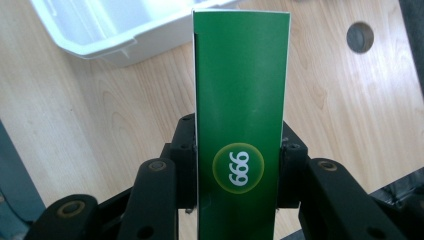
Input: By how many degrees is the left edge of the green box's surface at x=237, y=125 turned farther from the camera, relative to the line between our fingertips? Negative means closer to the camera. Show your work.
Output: Normal (right, down, forward): (0.00, 0.21, -0.98)
Line between the fingertips: (1.00, 0.01, 0.01)
Result: 0
